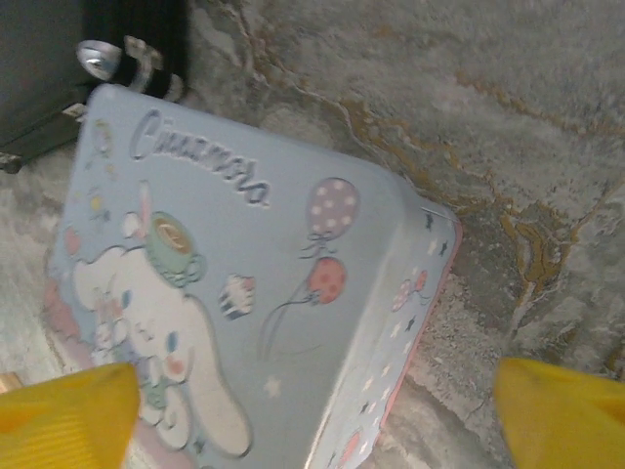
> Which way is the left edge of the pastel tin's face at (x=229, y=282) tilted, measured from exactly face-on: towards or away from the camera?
away
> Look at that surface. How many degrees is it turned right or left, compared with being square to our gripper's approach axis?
left by 37 degrees
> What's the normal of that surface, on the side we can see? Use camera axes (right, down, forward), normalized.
[-0.56, -0.05, -0.83]
